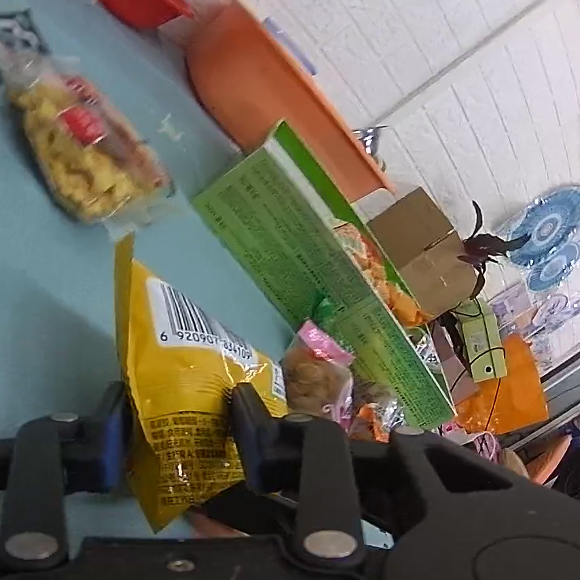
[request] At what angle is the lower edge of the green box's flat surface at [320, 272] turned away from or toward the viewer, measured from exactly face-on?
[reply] 24° away from the viewer
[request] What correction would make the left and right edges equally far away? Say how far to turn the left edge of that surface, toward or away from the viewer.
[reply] turn it 2° toward the viewer
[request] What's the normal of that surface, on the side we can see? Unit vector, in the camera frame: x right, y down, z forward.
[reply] [-0.09, 0.43, -0.90]
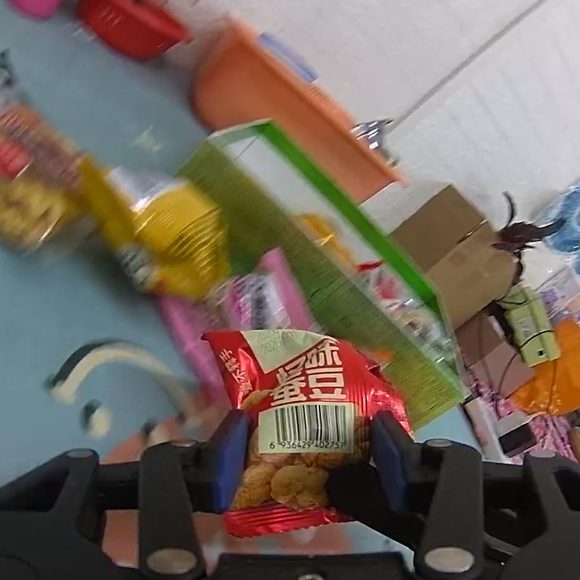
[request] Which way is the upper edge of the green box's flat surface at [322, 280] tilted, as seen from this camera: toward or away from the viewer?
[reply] toward the viewer
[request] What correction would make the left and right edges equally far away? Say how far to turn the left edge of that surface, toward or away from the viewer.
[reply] turn it 6° toward the viewer
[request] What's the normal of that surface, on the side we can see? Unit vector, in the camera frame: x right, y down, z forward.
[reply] [-0.16, 0.39, -0.90]
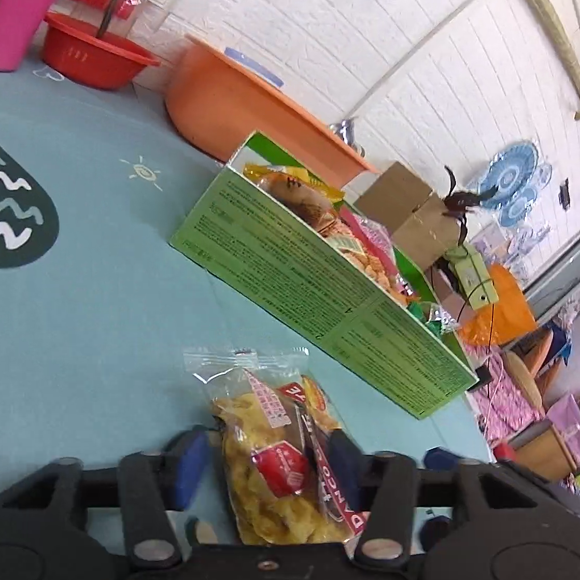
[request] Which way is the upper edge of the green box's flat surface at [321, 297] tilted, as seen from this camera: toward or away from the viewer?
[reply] toward the viewer
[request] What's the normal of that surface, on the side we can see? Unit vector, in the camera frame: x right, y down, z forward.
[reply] [-0.03, 0.52, -0.85]
